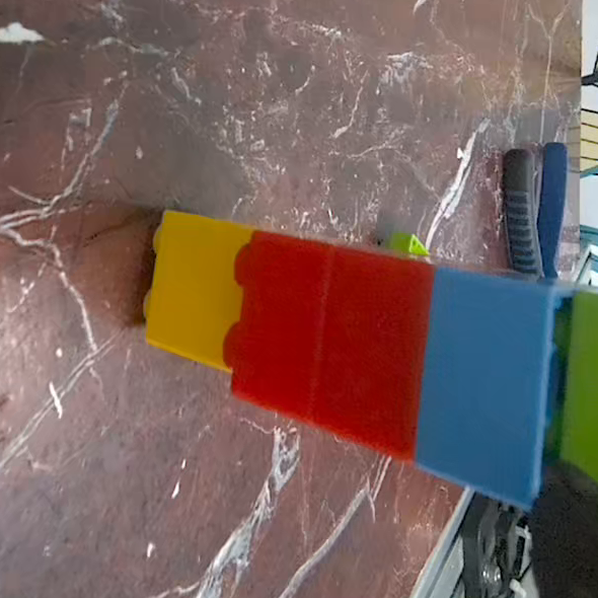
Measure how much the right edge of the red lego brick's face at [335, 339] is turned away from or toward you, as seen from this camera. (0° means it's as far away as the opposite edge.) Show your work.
Normal (right, down, forward): x=-0.54, y=-0.06, z=-0.84
Result: 30° toward me
